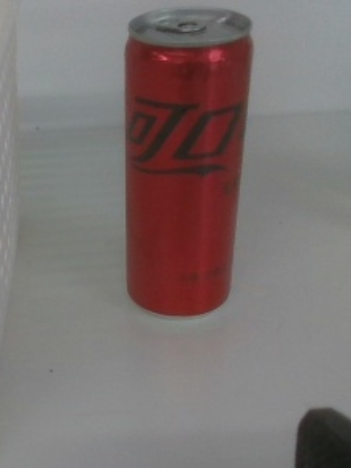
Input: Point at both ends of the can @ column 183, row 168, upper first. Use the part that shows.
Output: column 191, row 8 and column 175, row 316
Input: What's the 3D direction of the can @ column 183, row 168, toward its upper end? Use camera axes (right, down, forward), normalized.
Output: (0.03, -0.81, -0.59)
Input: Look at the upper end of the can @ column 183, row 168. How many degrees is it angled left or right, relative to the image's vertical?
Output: right by 3 deg
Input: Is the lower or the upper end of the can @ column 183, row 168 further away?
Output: lower
